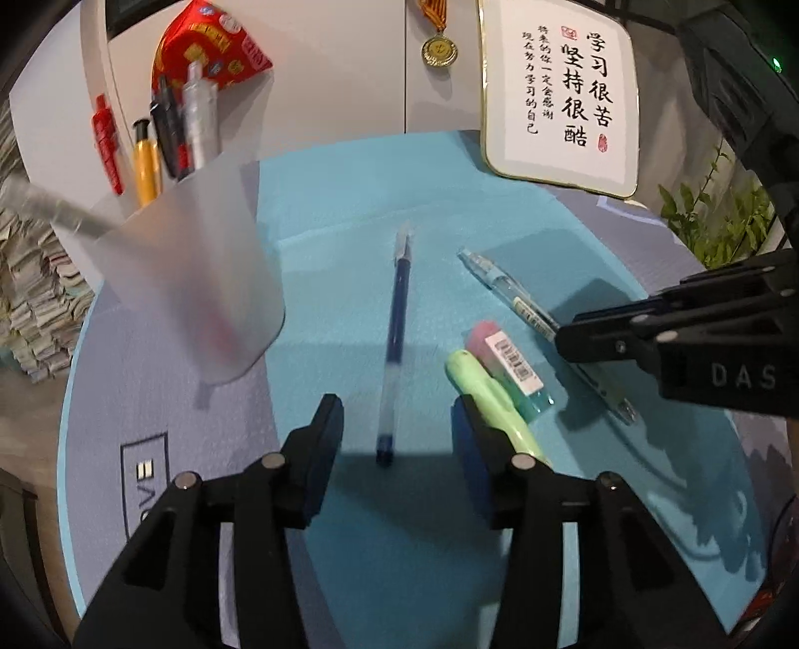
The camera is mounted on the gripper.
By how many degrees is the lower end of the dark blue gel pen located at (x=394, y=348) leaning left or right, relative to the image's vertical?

6° left

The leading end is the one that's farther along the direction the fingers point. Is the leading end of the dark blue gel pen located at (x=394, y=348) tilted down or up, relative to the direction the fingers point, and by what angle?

40° up

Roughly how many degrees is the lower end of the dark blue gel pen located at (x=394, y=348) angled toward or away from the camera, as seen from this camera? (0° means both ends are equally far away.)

36° toward

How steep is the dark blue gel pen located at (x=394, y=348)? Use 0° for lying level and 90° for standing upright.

2°

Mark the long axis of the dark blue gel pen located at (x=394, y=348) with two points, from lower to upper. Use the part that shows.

(x=383, y=467) and (x=406, y=229)

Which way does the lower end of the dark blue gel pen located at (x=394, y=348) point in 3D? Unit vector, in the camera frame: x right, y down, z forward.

(-0.07, 0.82, -0.57)

